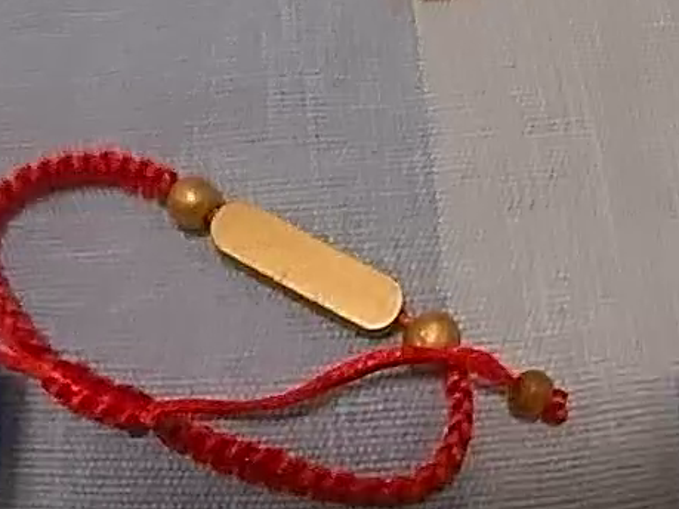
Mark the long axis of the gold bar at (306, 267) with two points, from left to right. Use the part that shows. (214, 215) and (398, 318)
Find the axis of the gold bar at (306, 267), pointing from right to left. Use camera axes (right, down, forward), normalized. x=-0.86, y=-0.48, z=0.18
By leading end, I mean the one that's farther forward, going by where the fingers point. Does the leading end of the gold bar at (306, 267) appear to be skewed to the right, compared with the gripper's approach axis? Nope
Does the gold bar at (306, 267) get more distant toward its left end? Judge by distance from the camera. Yep
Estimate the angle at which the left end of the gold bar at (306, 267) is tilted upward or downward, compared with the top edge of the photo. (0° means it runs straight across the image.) 29° upward
